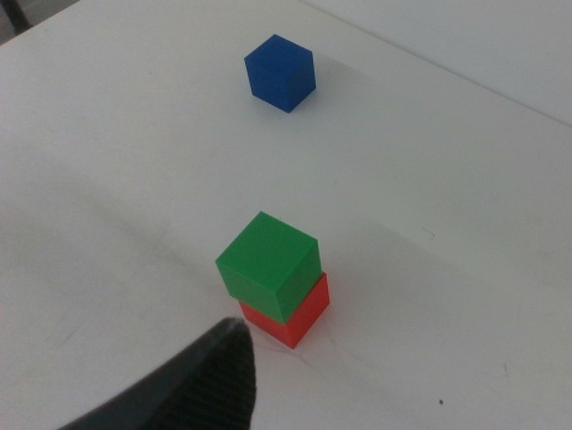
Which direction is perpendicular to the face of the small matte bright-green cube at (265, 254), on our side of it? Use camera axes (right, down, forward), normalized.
x=-0.10, y=-0.54, z=-0.83

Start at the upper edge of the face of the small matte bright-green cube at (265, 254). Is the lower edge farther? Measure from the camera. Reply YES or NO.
NO

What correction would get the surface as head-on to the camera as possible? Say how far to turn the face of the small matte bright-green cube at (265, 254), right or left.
Turn it right by 9°

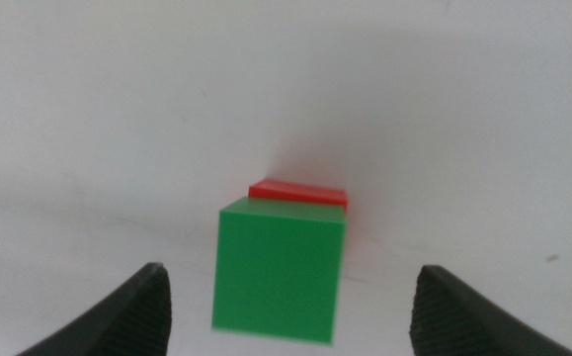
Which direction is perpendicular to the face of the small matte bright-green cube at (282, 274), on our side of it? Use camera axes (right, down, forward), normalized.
x=-0.05, y=0.15, z=-0.99

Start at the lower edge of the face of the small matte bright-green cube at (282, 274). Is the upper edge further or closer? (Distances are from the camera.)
Closer

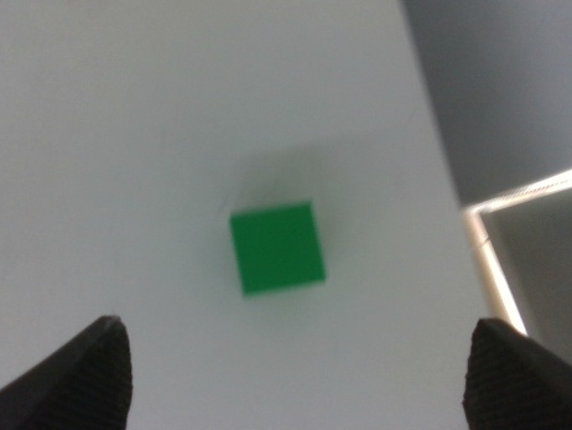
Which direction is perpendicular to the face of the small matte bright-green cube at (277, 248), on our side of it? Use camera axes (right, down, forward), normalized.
x=0.09, y=-0.15, z=-0.98

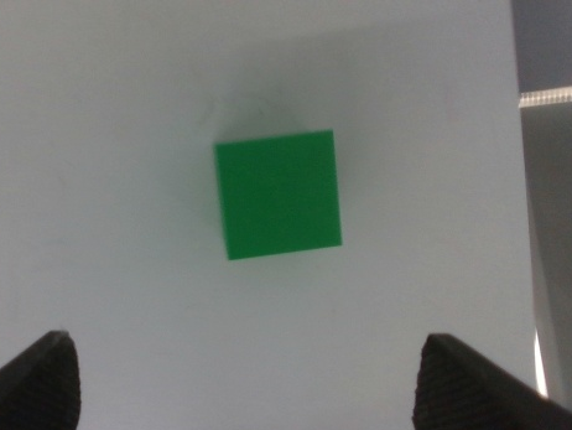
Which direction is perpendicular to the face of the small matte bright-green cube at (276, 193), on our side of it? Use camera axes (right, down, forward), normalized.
x=0.17, y=0.11, z=-0.98

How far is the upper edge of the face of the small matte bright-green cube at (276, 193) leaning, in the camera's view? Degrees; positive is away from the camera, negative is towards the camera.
-4

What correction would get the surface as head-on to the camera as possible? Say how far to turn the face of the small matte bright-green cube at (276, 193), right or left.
Turn it left by 9°

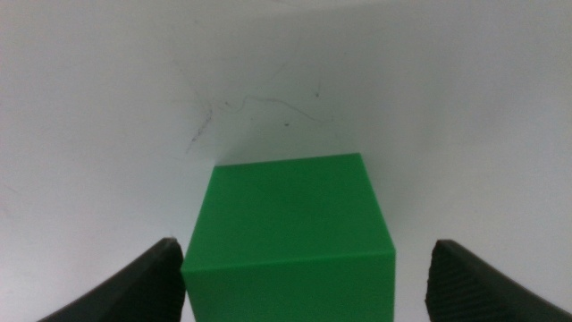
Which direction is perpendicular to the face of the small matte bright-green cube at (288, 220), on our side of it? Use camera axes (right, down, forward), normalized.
x=-0.08, y=-0.89, z=-0.46

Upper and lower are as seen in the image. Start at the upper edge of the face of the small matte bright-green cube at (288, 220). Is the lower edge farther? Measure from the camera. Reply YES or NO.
NO

